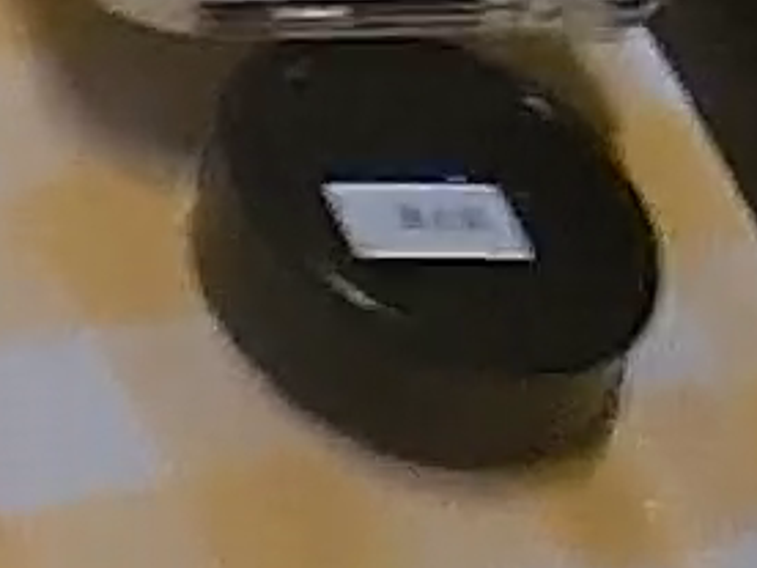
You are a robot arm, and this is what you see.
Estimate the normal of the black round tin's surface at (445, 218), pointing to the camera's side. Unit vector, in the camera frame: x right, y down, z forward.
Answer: (0.33, -0.59, -0.74)
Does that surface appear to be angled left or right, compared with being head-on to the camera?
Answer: right
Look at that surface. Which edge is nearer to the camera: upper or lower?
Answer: the lower edge
